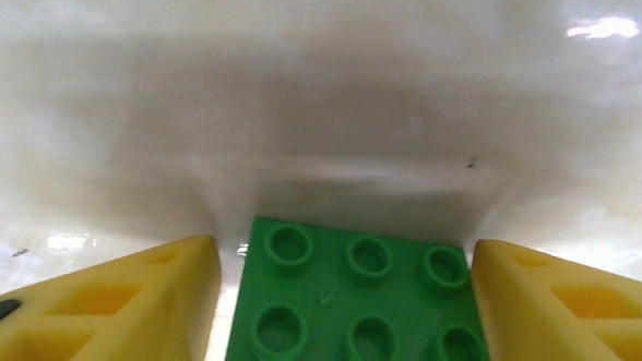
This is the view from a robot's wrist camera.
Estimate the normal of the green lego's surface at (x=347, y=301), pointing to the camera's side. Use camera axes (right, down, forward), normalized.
(0.17, -0.60, -0.78)
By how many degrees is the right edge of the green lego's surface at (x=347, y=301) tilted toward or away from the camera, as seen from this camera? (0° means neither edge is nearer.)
away from the camera by 13 deg
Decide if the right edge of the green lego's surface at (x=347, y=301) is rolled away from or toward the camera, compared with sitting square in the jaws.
away from the camera
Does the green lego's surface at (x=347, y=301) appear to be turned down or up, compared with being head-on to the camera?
up
